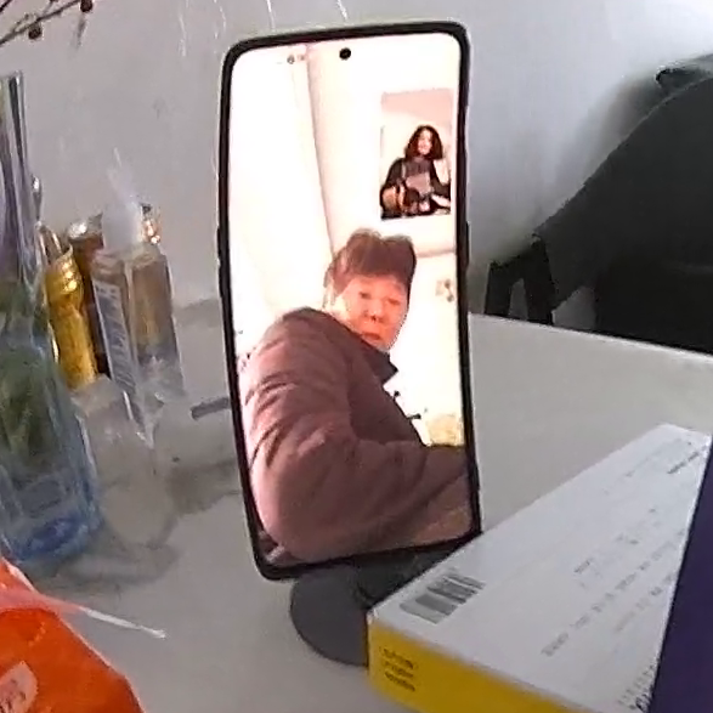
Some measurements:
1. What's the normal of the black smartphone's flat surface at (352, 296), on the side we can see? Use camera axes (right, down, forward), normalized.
x=0.01, y=0.12, z=-0.99
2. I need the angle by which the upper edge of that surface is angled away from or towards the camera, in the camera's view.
towards by 4 degrees
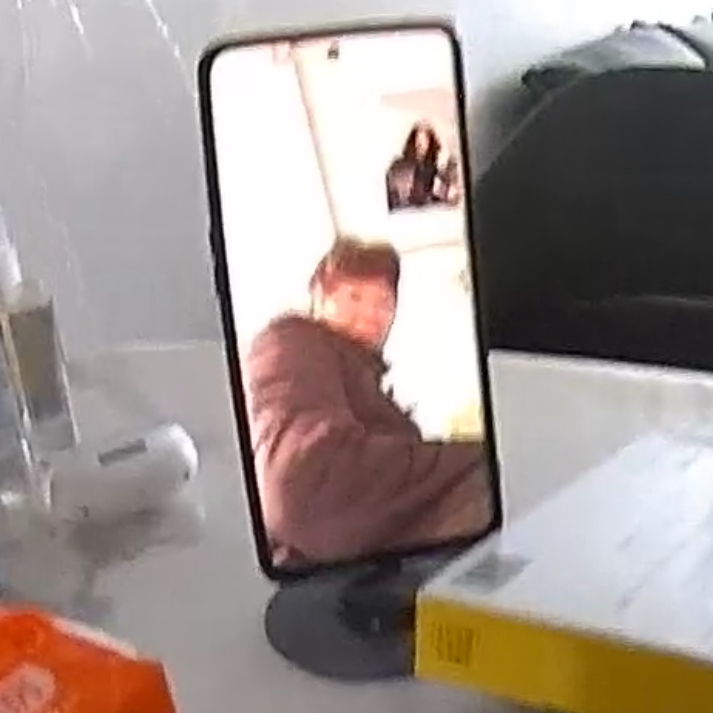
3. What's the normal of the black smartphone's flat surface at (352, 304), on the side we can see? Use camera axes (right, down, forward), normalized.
x=0.19, y=0.04, z=-0.98
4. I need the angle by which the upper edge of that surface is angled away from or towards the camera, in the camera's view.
0 degrees
